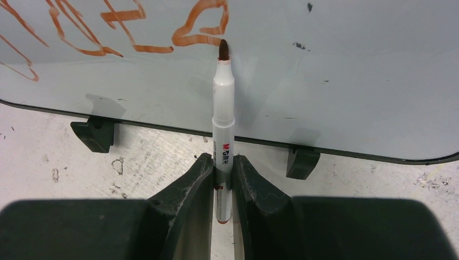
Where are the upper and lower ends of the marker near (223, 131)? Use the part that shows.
(223, 39) and (222, 223)
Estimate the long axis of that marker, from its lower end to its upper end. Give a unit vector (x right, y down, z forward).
[0.02, -0.77, -0.64]
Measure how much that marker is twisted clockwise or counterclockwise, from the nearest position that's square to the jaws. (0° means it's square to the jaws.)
clockwise by 1 degree
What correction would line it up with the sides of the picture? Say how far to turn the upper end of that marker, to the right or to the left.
0 degrees
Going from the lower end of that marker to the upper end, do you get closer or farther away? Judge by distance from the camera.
closer
